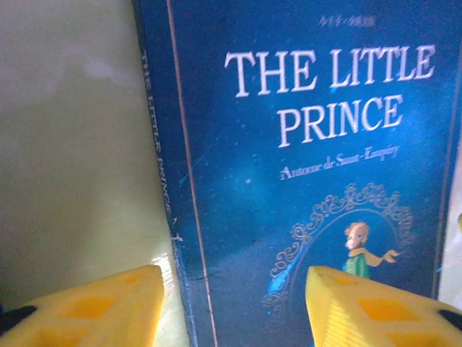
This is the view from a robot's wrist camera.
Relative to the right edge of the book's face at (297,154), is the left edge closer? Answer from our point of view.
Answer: Yes
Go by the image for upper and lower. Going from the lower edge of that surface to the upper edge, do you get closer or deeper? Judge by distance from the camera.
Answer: Closer
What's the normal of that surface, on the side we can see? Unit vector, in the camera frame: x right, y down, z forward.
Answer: (0.40, 0.21, -0.89)
